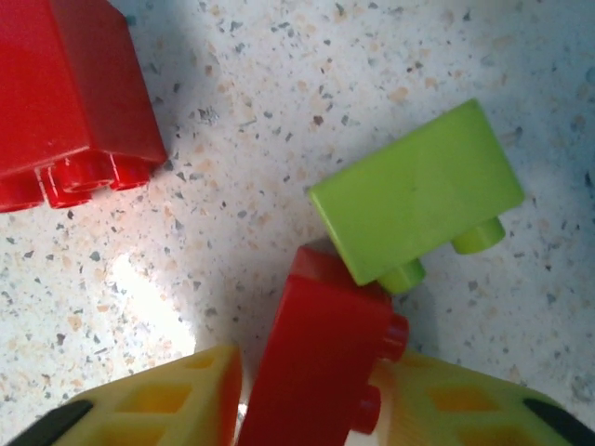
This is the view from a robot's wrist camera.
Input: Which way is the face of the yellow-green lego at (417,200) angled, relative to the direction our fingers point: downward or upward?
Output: up
